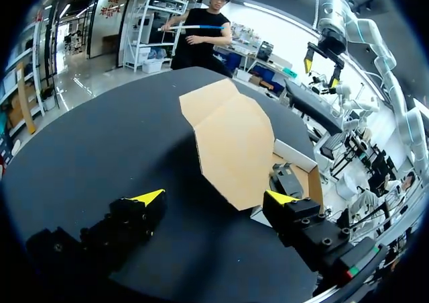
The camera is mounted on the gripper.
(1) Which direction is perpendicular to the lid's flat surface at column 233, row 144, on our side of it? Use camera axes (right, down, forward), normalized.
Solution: (0.64, -0.38, -0.67)
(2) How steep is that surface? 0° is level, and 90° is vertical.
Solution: 27°
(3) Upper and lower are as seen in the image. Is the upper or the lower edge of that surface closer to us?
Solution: Lower
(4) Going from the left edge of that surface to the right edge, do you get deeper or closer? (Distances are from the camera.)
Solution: Deeper
